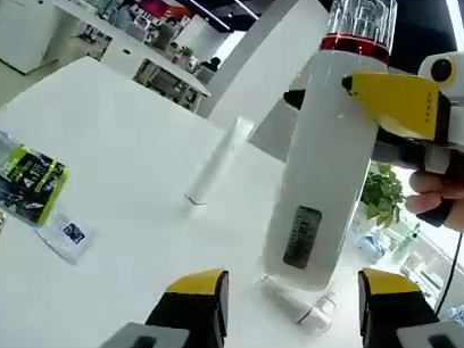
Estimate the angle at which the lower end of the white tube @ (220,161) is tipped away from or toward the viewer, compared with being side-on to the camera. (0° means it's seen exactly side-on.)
Away from the viewer by 18 deg.

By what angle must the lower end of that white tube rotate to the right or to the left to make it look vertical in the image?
Turn it to the right by 31 deg.

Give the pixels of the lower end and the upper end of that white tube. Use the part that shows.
(195,204) and (247,118)

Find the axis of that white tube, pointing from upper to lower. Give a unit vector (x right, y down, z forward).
x=-0.51, y=0.80, z=0.32

